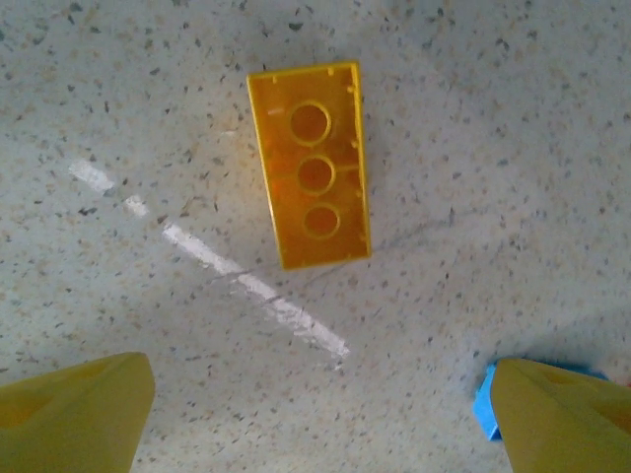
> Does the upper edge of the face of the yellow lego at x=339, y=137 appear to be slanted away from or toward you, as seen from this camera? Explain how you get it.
Normal (right, down, forward): [0.17, 0.43, -0.89]
Result: Toward
